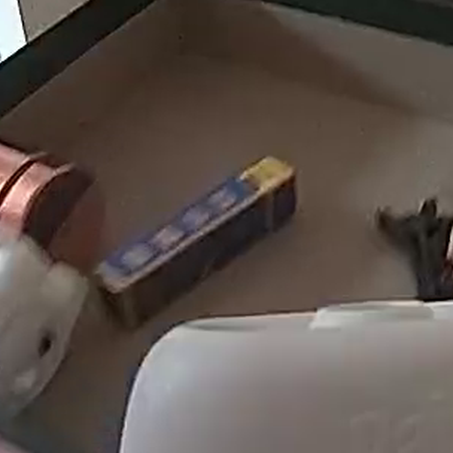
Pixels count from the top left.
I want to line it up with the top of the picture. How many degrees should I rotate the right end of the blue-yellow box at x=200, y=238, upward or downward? Turn it 34° downward
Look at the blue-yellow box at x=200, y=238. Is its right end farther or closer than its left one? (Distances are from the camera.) Farther
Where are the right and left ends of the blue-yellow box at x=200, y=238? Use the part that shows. x=297, y=174 and x=105, y=303
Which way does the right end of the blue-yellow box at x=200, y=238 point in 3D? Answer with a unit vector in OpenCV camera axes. x=0.74, y=-0.49, z=0.46
